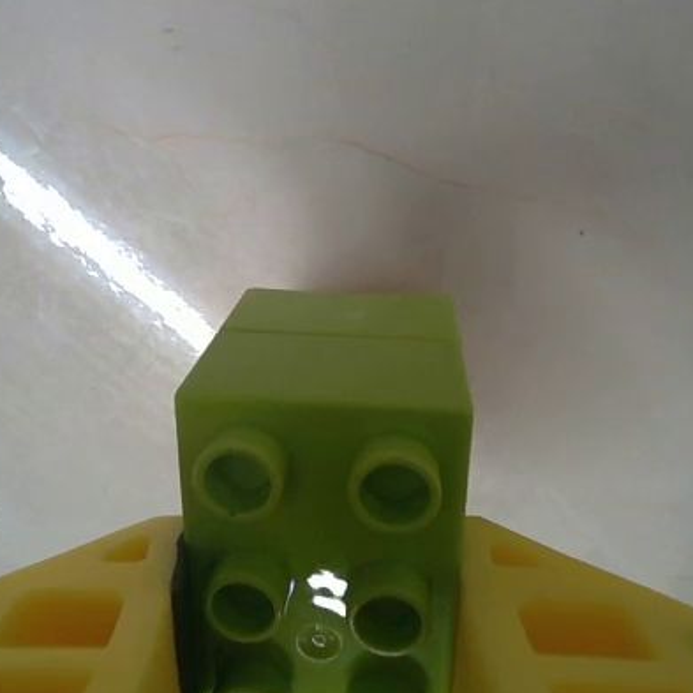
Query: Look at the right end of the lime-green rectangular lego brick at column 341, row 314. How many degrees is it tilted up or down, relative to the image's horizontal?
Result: 2 degrees down
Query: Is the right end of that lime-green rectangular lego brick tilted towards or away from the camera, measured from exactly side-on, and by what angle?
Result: 1 degree away
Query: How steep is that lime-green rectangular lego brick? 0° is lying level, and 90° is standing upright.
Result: 5 degrees
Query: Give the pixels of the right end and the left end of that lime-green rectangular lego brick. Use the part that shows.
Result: column 460, row 318 and column 223, row 309
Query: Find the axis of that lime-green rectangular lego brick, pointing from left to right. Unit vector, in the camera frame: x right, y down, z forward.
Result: (1.00, 0.04, 0.03)
